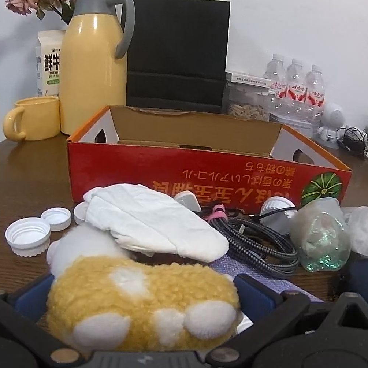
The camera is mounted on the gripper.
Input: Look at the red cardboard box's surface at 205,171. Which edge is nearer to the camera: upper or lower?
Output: upper
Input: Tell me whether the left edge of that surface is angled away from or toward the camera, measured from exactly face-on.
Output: toward
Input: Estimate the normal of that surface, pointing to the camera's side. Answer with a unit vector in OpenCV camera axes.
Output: x=0.07, y=0.47, z=-0.88
